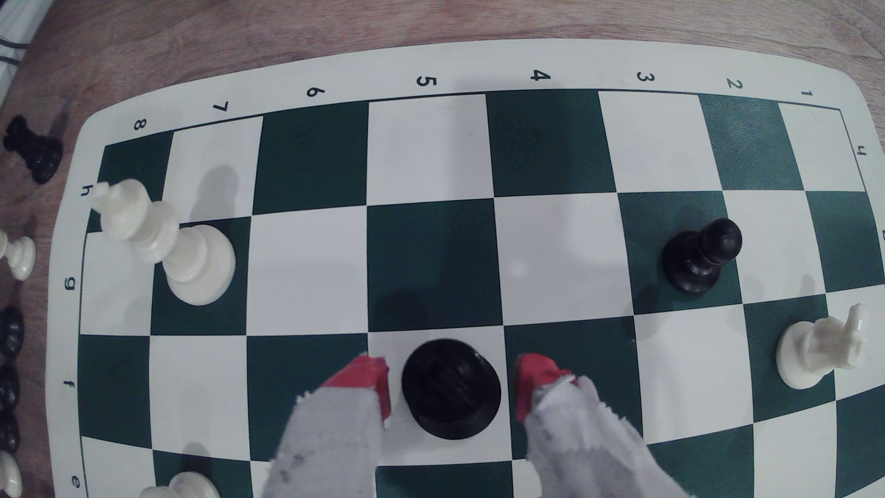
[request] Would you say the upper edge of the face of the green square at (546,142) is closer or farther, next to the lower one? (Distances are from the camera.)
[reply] farther
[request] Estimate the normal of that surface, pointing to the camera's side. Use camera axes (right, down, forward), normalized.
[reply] [-0.05, -0.32, -0.95]
